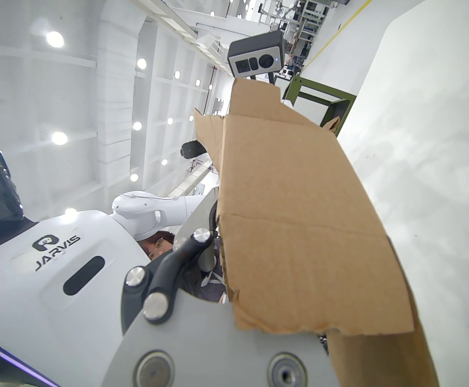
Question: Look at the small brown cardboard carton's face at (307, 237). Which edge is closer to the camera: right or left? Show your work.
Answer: Normal (right, down, forward): [0.10, -0.50, -0.86]
Result: The left edge.

